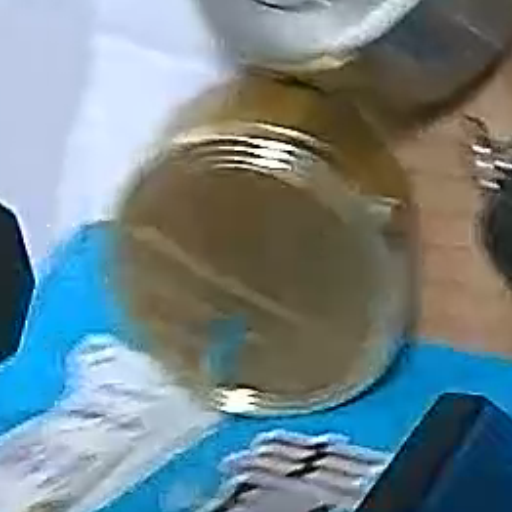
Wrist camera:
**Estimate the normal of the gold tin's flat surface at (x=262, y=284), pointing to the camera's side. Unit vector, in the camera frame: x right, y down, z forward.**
[-0.24, 0.47, -0.85]

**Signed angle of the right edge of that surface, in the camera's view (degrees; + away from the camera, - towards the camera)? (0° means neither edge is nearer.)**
-15

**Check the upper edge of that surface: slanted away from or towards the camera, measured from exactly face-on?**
towards the camera

